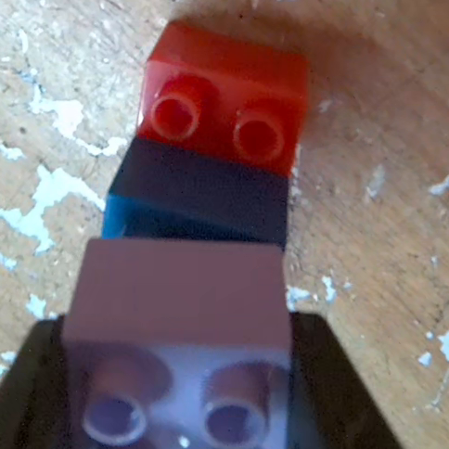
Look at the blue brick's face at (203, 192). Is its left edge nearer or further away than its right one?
nearer
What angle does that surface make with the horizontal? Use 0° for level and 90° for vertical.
82°
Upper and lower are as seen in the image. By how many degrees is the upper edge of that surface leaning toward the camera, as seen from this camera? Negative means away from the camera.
-47
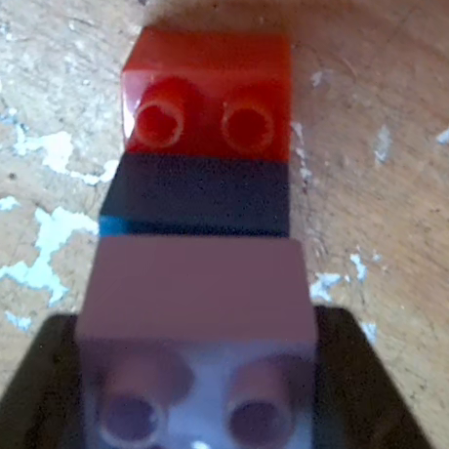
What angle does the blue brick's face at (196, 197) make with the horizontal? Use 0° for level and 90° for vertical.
86°
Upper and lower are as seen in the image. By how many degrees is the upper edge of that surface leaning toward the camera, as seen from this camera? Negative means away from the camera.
-53
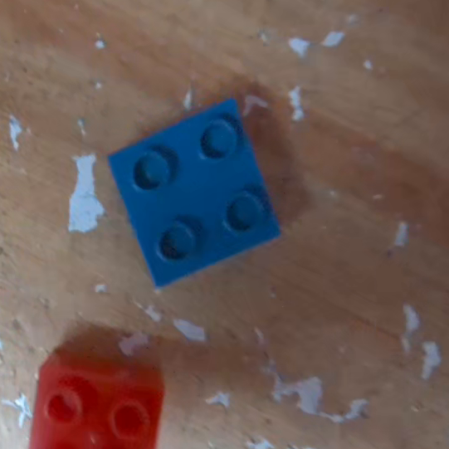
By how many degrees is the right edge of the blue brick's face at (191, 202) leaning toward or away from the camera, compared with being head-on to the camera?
5° away
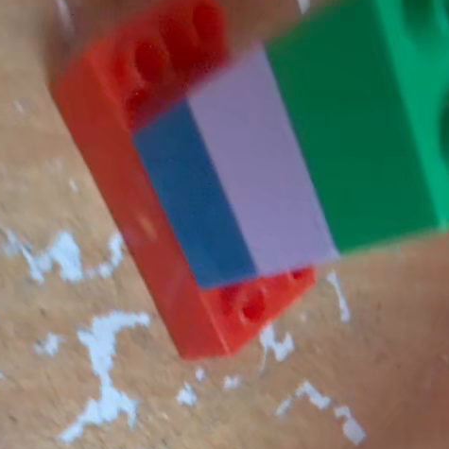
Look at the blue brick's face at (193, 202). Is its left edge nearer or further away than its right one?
further away
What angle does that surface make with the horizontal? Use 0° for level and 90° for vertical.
90°
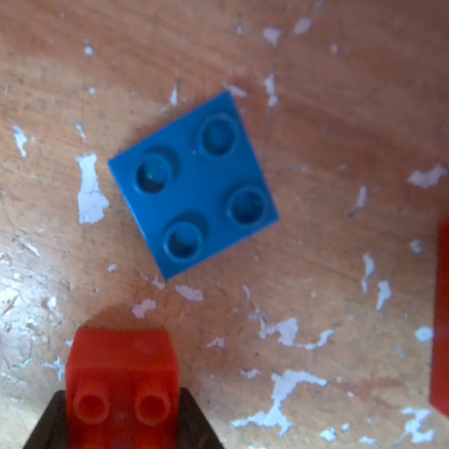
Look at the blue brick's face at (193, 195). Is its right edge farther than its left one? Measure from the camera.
yep
